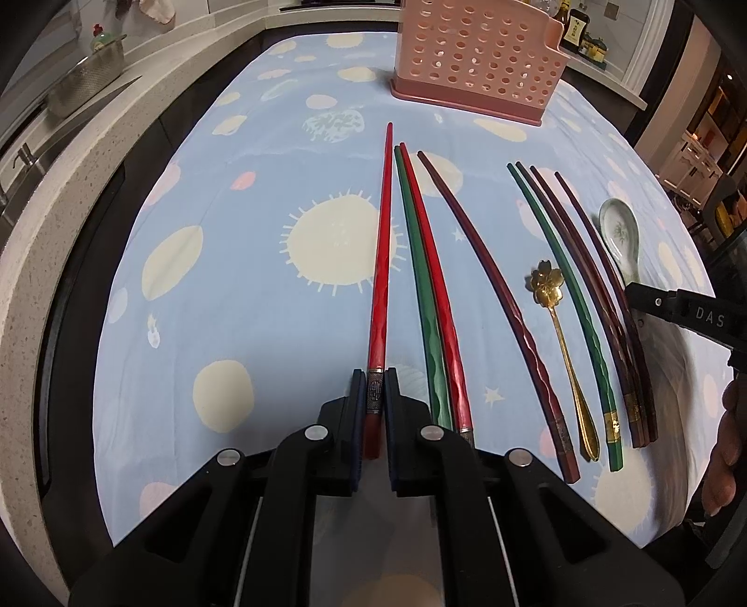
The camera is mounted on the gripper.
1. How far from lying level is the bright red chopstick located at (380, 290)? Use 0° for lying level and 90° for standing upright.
0°
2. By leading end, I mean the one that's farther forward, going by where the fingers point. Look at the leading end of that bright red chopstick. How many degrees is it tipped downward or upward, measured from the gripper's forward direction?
50° upward
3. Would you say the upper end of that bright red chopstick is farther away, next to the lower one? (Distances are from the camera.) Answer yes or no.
Yes
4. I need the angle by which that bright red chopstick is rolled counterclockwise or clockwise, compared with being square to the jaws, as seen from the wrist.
5° clockwise
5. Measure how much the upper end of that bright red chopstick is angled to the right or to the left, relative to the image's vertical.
3° to the right
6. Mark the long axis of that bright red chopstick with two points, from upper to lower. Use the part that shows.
(389, 122) and (370, 458)
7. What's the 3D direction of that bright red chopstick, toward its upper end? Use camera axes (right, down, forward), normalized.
[0.06, -0.90, 0.42]
